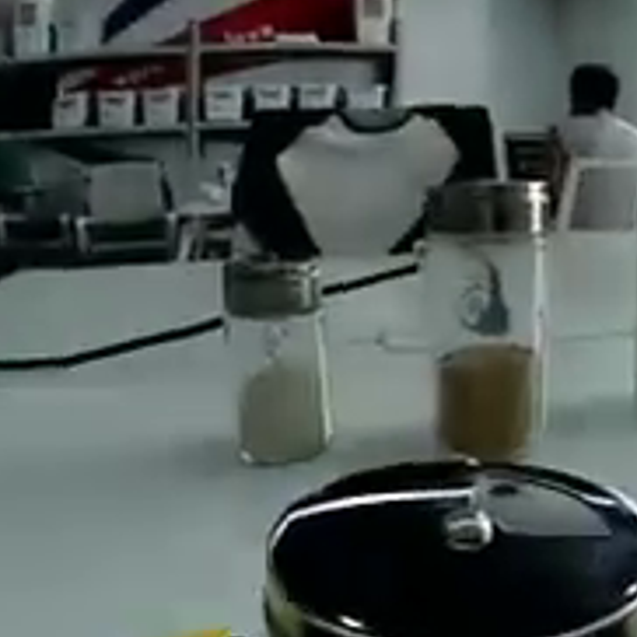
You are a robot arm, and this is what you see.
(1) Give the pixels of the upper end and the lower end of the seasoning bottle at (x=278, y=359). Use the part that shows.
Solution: (x=267, y=257) and (x=291, y=462)
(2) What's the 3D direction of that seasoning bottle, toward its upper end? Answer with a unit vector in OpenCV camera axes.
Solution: x=-0.09, y=-0.98, z=-0.18
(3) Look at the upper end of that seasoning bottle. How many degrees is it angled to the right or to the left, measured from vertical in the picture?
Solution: 7 degrees left
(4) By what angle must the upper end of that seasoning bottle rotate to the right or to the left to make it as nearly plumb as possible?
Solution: turn it 4 degrees right
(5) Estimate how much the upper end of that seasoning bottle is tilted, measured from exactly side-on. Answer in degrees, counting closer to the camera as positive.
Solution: 14
